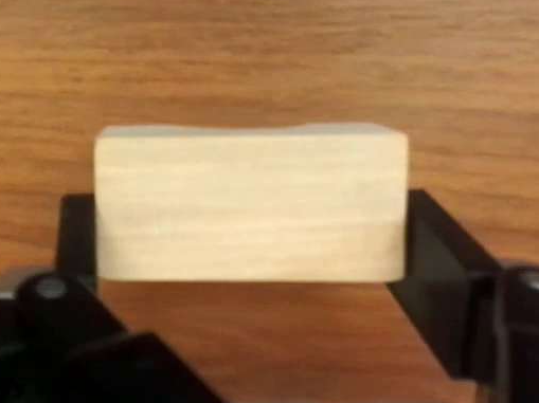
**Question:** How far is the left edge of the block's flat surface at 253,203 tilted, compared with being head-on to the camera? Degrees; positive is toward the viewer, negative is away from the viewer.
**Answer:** 3

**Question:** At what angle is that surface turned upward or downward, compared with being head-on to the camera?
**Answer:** down by 10°

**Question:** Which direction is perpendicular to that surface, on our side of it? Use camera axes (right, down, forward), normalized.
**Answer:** x=0.07, y=0.17, z=-0.98

